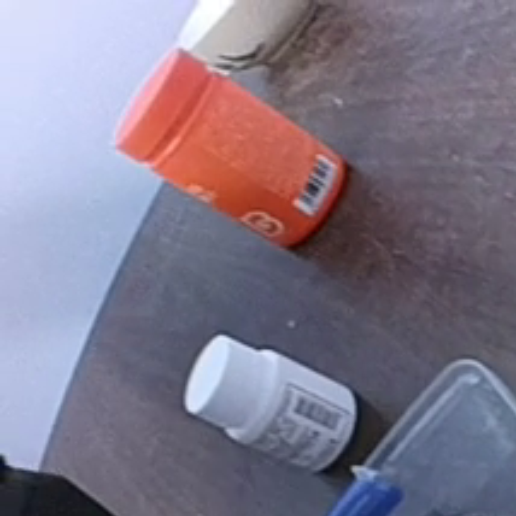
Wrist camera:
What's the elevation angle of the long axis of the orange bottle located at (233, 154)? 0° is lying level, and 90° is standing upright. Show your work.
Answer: Ends: right (329, 210); left (134, 98)
Axis, left to right (right, down, forward): (0.83, 0.42, 0.37)
Up: (-0.81, -0.46, -0.37)
Result: 88 deg
